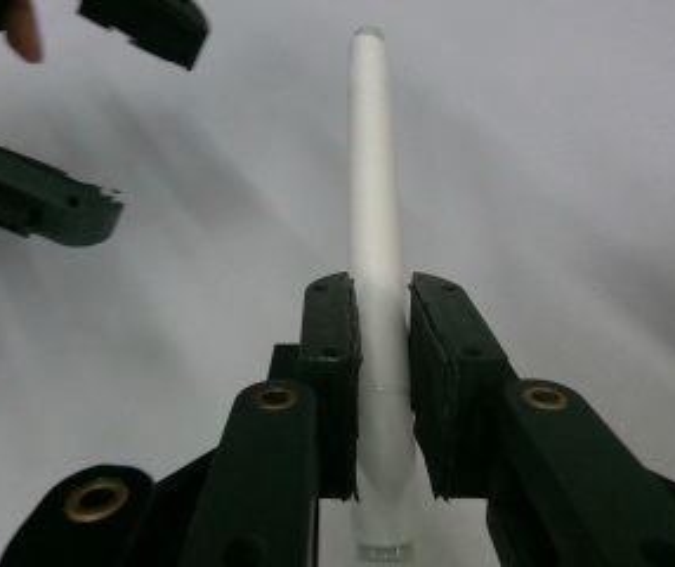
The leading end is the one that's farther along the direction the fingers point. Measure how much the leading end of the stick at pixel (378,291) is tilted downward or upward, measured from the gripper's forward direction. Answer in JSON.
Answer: {"direction": "up", "degrees": 46}
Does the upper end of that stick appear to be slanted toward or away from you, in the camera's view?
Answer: Away.
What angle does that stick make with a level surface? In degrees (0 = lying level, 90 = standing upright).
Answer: 3 degrees.
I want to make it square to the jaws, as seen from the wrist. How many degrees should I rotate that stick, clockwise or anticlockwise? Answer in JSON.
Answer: {"turn": "clockwise", "degrees": 1}
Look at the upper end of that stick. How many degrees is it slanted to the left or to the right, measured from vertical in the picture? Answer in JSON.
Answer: {"direction": "left", "degrees": 3}
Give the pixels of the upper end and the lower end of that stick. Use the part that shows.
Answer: (363,27) and (393,561)
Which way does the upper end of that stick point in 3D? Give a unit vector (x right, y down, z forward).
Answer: x=-0.02, y=-0.90, z=0.44
